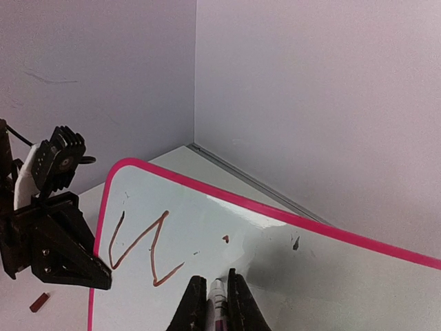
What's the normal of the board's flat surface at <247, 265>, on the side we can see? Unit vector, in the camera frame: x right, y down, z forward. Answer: [-0.33, -0.07, -0.94]
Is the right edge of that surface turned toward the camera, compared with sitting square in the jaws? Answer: Yes
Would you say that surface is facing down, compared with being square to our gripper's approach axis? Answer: No
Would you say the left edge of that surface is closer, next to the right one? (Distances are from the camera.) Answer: No
